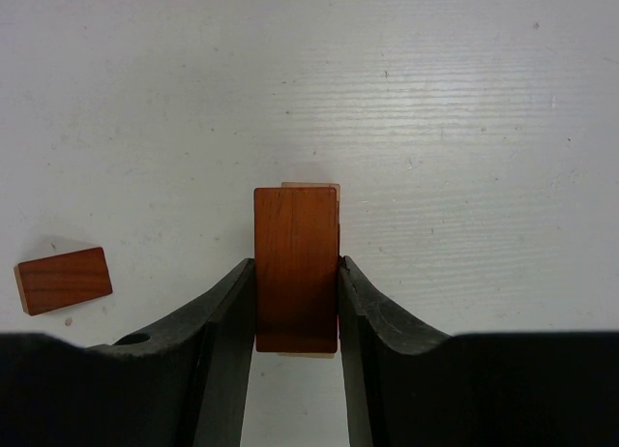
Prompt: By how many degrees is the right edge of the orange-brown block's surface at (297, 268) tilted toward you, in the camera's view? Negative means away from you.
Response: 5

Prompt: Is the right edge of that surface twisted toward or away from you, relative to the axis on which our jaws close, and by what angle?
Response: Toward me by 2 degrees.

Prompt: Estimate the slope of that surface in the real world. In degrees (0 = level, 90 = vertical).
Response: 3 degrees.

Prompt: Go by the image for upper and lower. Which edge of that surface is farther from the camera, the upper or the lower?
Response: The lower edge.

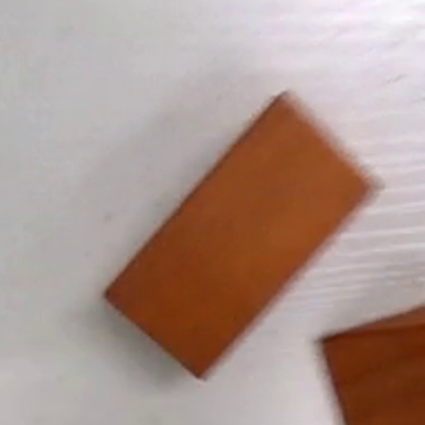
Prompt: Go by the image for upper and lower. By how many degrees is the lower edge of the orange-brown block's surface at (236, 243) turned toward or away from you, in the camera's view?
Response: Away from me by 4 degrees.

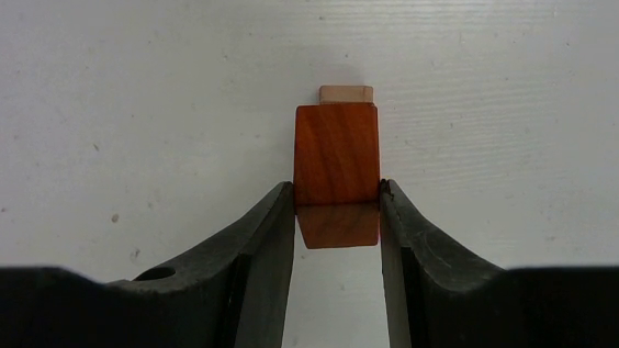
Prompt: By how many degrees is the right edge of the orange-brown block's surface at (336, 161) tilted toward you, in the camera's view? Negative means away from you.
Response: 5

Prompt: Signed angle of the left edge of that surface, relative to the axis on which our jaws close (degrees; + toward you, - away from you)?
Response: -2

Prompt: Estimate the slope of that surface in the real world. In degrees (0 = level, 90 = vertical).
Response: 27 degrees.

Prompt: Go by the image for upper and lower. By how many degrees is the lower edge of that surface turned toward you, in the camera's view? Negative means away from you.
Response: 17

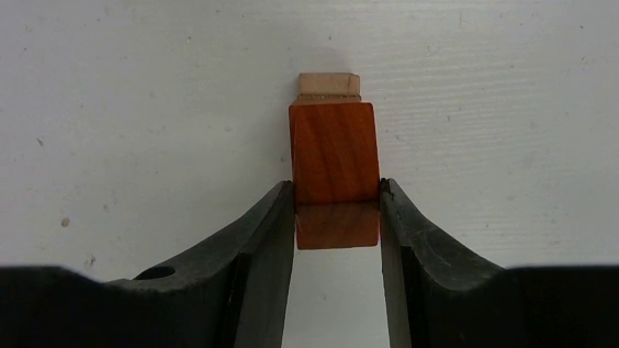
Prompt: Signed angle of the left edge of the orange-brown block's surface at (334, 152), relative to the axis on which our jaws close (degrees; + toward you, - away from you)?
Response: 3

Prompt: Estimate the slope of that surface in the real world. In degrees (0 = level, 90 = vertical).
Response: 16 degrees.

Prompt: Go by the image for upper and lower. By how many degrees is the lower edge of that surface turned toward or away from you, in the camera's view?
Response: Toward me by 5 degrees.

